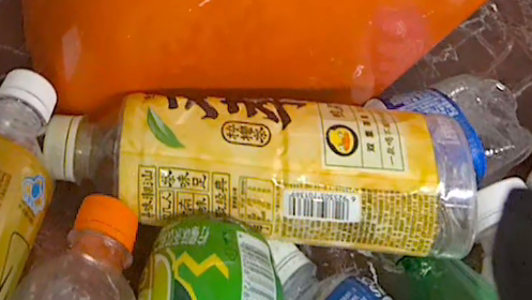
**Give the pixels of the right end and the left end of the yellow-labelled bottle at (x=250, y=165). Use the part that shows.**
(x=473, y=197) and (x=49, y=136)

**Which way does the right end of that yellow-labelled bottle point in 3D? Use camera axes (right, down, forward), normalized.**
(0.99, 0.09, 0.06)

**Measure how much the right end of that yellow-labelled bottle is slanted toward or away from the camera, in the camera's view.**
3 degrees away from the camera

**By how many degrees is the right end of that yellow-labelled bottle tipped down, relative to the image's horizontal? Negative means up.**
8

